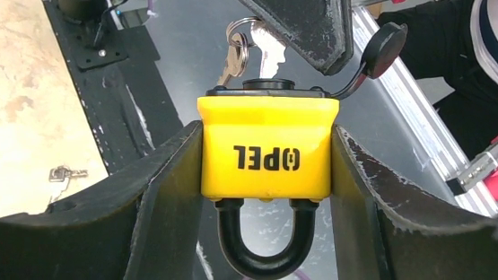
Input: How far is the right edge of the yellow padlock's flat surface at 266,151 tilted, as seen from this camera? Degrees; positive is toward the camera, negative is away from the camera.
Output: 2
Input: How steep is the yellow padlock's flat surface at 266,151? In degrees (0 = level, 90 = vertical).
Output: 30°
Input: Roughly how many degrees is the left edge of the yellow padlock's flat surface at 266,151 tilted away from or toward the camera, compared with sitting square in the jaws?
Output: 1° toward
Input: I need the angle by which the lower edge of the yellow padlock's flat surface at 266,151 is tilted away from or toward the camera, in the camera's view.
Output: 3° away
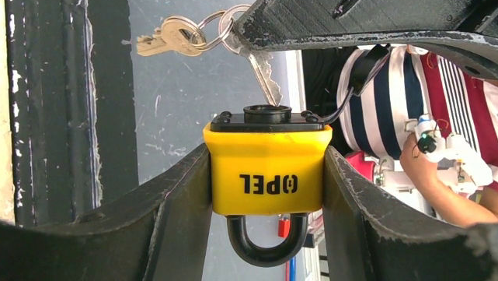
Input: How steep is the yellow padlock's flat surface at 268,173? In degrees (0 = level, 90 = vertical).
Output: 59°
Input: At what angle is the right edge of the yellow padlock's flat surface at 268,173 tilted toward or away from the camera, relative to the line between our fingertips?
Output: 3° away
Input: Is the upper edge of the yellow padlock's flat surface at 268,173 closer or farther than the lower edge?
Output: Closer
